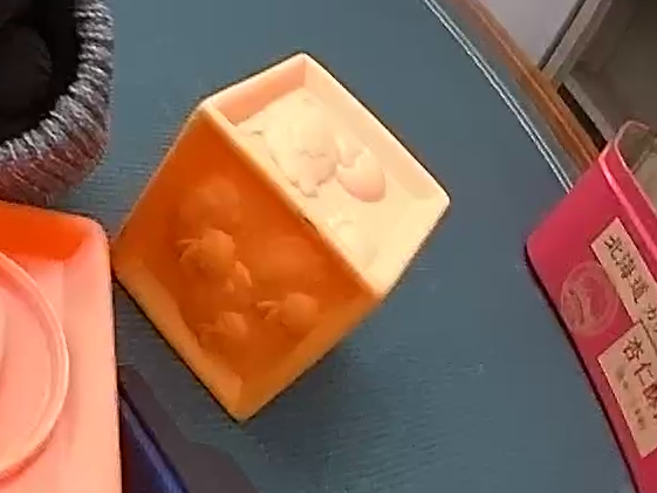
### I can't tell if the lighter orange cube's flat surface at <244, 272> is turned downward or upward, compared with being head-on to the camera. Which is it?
Downward.

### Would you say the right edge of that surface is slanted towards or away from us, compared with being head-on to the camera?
Towards us.

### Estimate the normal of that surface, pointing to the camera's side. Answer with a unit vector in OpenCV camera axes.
(-0.36, 0.36, -0.86)

